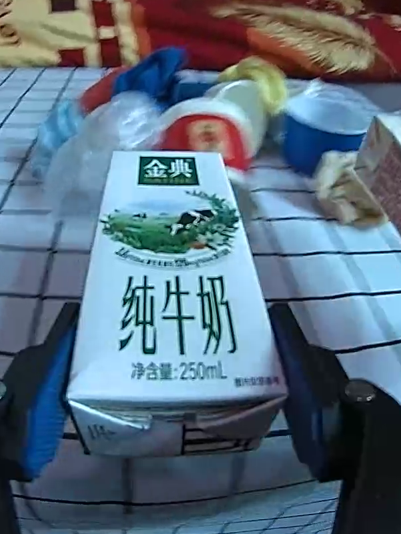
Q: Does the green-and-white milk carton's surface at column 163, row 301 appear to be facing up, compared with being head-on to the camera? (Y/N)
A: Y
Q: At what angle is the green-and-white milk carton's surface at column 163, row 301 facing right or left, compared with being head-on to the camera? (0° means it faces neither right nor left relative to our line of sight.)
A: 2° right.
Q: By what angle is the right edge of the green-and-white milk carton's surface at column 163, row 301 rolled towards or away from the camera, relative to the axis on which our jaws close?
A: 2° away from the camera.
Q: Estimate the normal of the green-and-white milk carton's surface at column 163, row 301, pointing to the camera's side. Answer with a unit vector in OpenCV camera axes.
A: (0.08, -0.74, -0.66)
